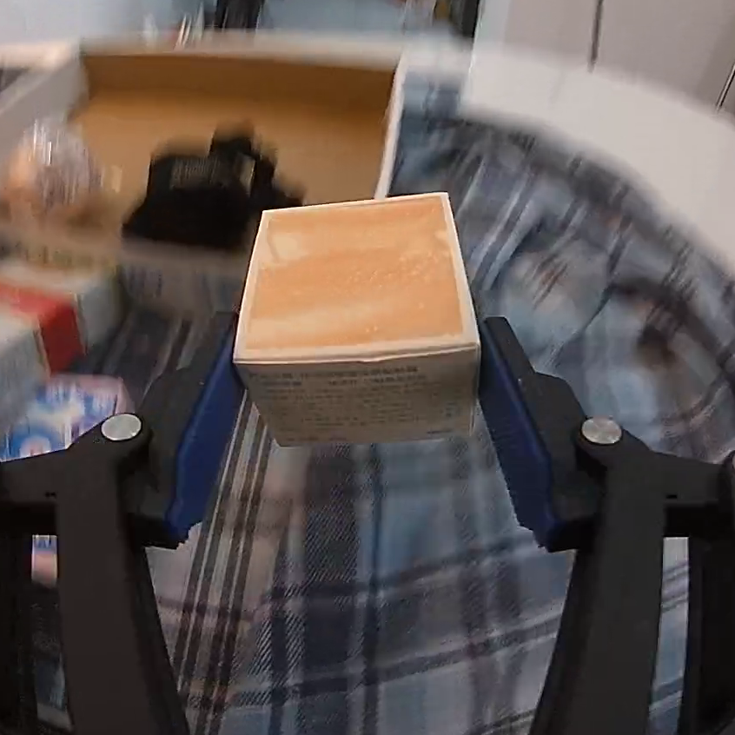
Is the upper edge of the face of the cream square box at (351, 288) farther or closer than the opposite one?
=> farther
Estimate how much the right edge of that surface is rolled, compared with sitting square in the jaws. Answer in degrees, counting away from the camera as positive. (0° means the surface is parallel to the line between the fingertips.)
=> -6
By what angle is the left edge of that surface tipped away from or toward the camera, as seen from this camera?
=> away from the camera by 8 degrees
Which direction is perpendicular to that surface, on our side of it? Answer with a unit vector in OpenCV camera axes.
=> x=-0.08, y=-0.53, z=-0.85
